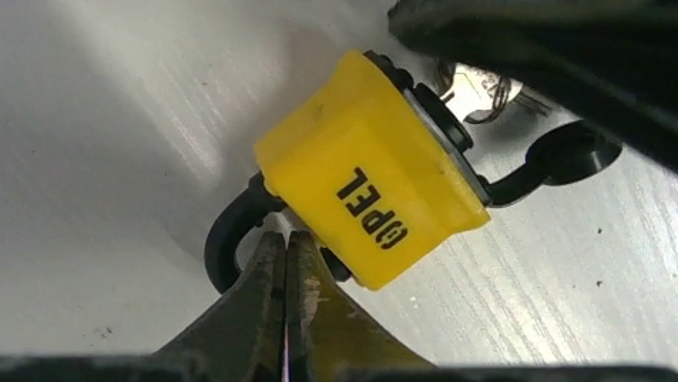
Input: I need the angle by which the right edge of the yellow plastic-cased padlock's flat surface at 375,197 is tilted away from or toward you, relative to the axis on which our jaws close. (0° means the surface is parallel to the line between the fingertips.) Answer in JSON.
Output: {"direction": "away", "degrees": 3}
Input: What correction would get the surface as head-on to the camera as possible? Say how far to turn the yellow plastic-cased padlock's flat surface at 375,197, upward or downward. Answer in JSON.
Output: {"turn": "up", "degrees": 24}
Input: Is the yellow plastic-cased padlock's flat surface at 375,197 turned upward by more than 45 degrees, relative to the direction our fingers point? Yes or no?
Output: No.
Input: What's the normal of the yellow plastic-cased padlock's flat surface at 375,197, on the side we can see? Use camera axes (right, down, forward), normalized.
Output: x=0.13, y=0.39, z=-0.91
